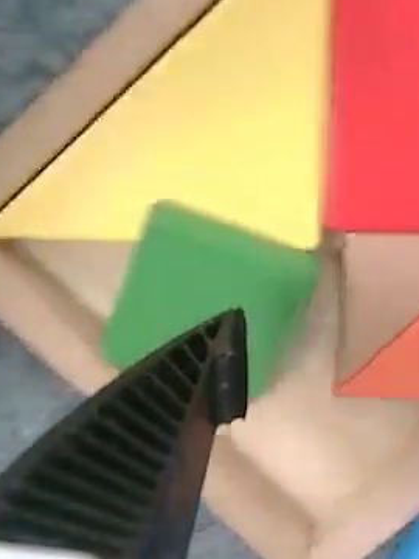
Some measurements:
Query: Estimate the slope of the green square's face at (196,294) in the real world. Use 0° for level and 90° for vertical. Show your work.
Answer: Normal (right, down, forward): (-0.23, 0.29, -0.93)
Up: (-0.04, 0.27, -0.96)
Result: 11 degrees
